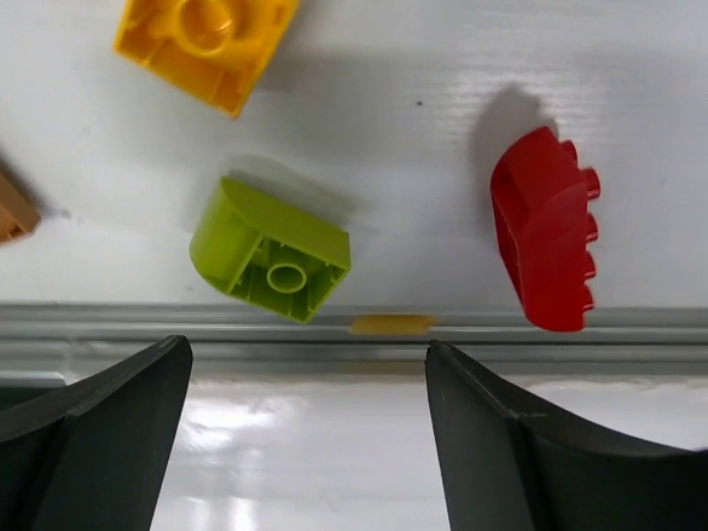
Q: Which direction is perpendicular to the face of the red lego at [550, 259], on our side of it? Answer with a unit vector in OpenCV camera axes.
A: (0.05, 0.65, -0.76)
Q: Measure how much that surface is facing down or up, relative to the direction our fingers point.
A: Up by 7°
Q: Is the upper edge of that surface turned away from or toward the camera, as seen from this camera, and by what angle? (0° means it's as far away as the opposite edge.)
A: Toward by 43°
